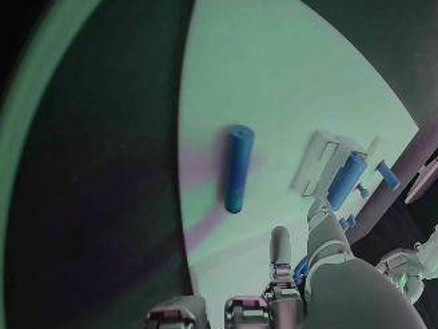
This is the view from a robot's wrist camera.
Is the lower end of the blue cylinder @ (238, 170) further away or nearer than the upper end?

further away

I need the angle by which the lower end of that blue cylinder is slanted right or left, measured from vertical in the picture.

7° left

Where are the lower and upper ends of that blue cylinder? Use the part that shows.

(233, 213) and (244, 126)

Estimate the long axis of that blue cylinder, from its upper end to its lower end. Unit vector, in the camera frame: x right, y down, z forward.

[-0.04, 0.83, 0.56]

